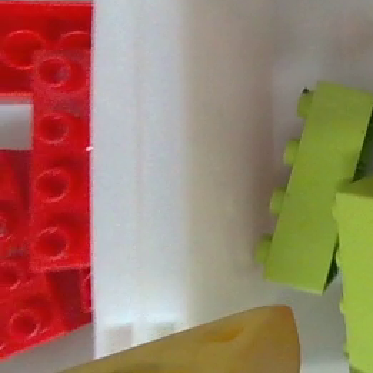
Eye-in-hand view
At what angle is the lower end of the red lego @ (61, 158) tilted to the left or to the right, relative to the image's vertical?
To the left by 1°.

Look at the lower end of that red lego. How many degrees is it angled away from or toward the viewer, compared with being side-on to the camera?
Toward the viewer by 2°.

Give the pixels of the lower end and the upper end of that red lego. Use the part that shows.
(59, 270) and (64, 48)

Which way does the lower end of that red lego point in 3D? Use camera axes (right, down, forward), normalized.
x=0.02, y=1.00, z=0.01

